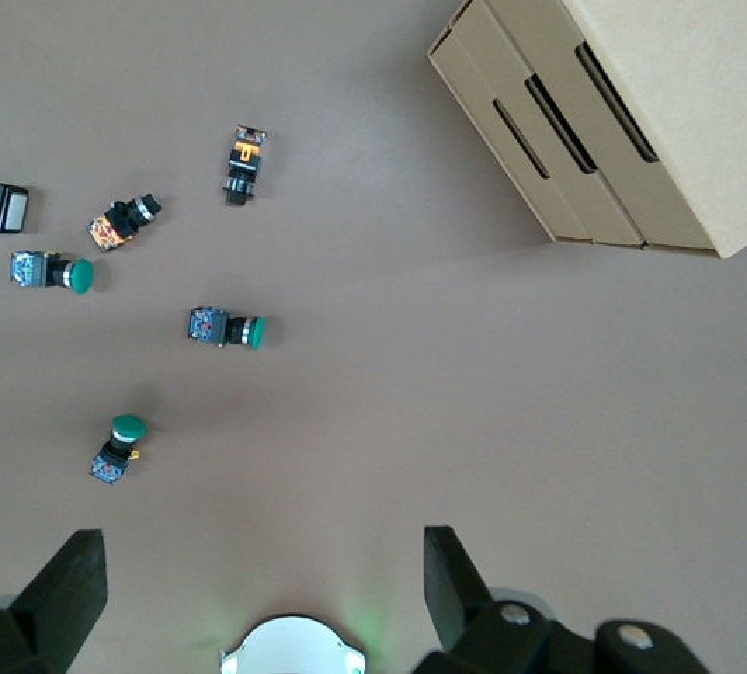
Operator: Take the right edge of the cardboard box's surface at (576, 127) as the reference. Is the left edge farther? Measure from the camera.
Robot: Yep.
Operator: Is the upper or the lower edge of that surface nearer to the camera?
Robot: The upper edge.
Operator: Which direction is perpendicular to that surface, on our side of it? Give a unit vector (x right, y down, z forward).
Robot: (-0.79, 0.61, 0.04)
